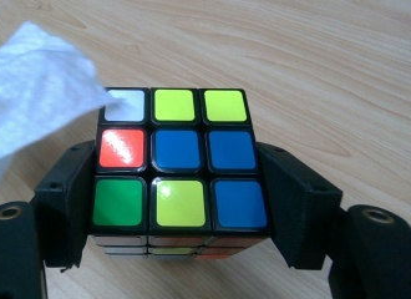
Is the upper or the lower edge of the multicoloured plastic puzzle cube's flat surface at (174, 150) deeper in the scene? the upper edge
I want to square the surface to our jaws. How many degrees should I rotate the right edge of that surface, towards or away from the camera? turn it away from the camera by 2°
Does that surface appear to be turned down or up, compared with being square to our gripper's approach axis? up
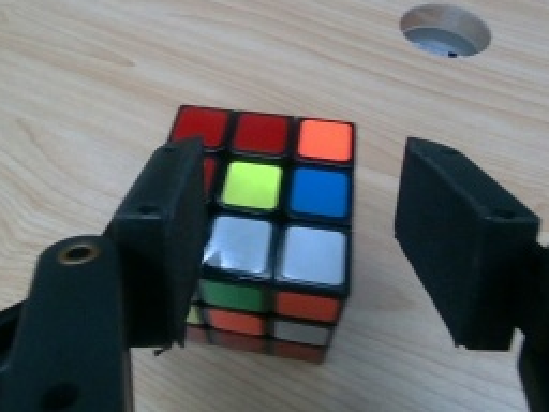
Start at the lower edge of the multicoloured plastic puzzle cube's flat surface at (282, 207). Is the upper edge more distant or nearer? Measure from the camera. more distant
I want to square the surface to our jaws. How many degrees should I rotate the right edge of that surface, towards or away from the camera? turn it away from the camera by 3°
